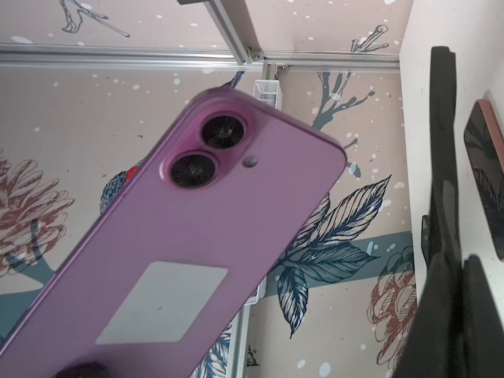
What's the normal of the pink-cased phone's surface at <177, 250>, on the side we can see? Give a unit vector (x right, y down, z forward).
(0.01, 0.58, -0.82)
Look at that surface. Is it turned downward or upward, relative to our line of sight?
Down
